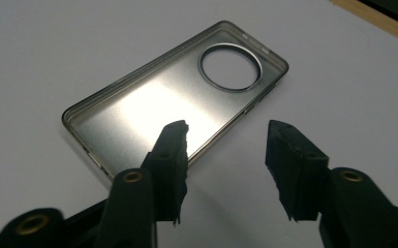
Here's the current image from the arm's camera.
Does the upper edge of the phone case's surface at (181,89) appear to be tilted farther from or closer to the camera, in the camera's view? Farther.
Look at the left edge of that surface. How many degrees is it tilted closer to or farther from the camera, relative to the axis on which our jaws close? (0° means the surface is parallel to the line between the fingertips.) 10° closer.
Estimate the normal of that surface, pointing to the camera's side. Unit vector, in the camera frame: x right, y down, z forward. [0.15, -0.48, -0.87]
